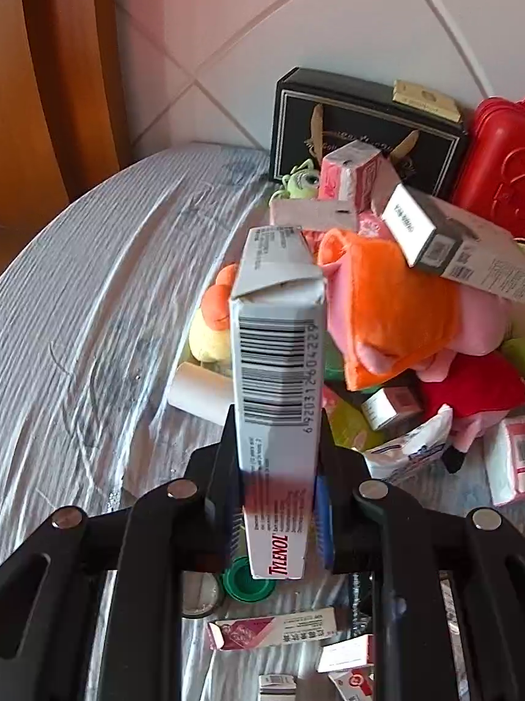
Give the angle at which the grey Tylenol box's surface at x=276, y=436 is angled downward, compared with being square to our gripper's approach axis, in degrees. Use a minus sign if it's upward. 10
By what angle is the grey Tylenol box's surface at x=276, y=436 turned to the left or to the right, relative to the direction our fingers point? 6° to the left
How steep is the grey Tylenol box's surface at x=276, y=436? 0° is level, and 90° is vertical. 61°
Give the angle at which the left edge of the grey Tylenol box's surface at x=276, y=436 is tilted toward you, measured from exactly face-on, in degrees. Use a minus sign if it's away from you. -7
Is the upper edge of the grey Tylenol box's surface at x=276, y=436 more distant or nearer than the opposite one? nearer
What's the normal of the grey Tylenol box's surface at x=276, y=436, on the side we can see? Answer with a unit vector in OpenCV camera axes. [-0.12, 0.49, -0.86]
